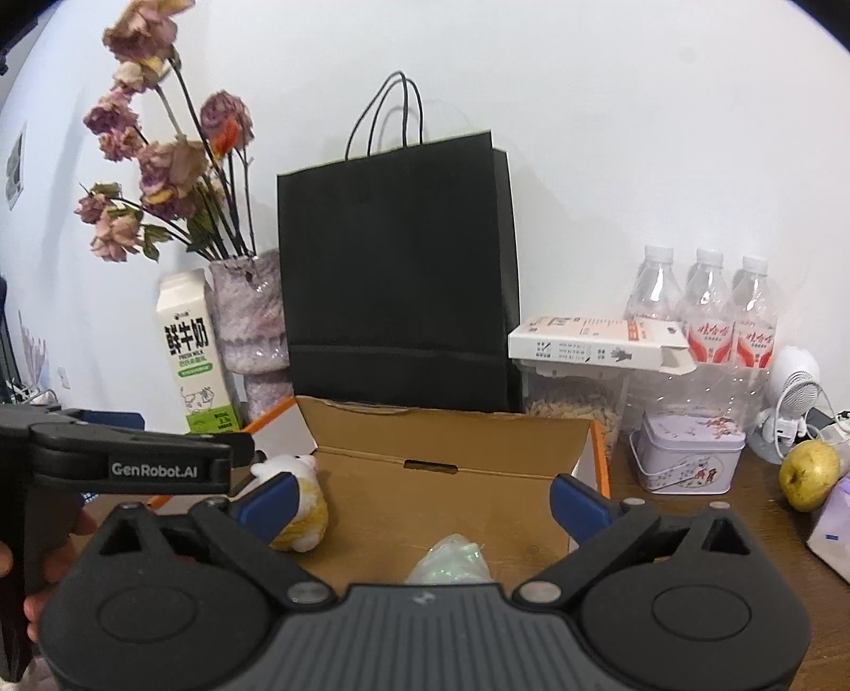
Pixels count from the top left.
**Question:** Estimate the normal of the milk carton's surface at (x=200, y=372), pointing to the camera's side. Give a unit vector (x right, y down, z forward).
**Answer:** [0.34, 0.22, -0.91]

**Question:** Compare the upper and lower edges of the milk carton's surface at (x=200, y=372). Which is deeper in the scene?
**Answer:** the lower edge

